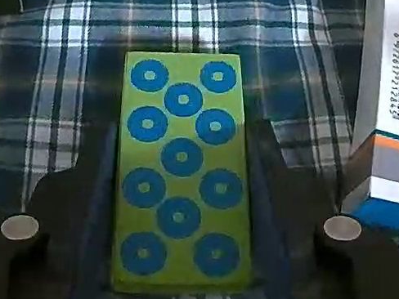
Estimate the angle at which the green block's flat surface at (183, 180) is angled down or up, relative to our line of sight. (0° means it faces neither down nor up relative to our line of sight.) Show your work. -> Normal (right, down, forward): x=0.06, y=-0.35, z=-0.93
Result: 17° up
